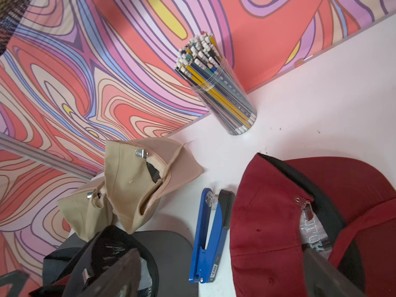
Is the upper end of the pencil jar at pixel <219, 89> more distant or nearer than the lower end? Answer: Nearer
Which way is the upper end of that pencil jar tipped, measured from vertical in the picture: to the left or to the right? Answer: Left
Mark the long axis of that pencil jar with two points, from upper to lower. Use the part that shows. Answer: <186, 44> and <248, 129>
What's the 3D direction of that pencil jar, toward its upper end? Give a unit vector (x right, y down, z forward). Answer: (-0.64, -0.50, -0.59)
